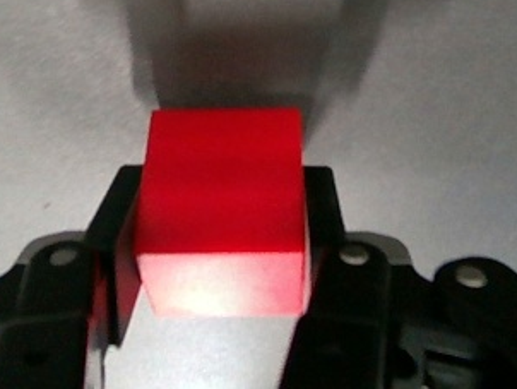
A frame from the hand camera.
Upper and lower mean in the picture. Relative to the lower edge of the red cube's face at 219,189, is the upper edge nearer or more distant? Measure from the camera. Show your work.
Normal (right, down, forward): (-0.01, -0.40, -0.92)
Result: more distant
